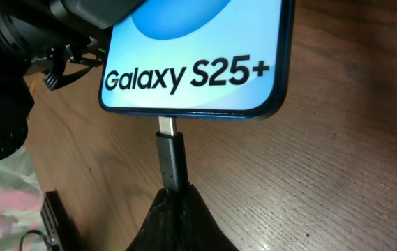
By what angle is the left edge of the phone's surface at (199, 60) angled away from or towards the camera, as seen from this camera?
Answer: away from the camera by 34 deg
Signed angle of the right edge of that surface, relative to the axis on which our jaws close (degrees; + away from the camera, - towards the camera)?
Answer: -39
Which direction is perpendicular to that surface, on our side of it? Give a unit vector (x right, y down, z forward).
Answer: (-0.53, -0.06, -0.84)
